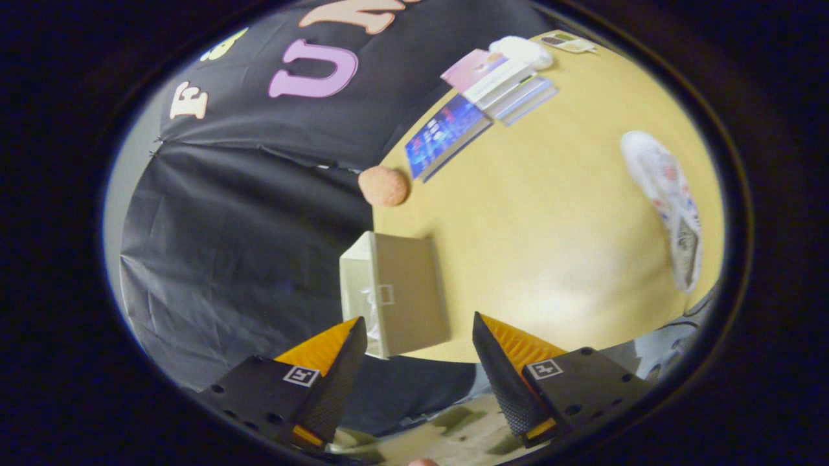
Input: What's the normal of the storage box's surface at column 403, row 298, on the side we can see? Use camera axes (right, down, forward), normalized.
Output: [0.68, -0.36, -0.64]
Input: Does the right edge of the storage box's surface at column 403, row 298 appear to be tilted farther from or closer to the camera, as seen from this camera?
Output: Farther from the camera.
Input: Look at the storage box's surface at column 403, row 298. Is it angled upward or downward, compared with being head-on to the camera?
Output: Upward.
